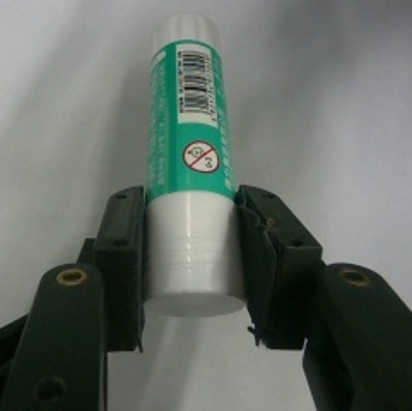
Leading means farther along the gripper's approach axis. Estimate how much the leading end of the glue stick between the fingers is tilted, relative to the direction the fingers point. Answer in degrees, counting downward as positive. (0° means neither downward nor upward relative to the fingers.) -45
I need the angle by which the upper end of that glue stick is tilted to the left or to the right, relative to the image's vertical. Left by 3 degrees.
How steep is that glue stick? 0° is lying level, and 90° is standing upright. 6 degrees.
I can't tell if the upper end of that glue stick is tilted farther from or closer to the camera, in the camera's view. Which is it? Farther.
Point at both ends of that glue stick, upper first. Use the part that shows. x=182, y=15 and x=197, y=315
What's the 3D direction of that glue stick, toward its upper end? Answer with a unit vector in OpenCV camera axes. [-0.06, -0.89, 0.46]
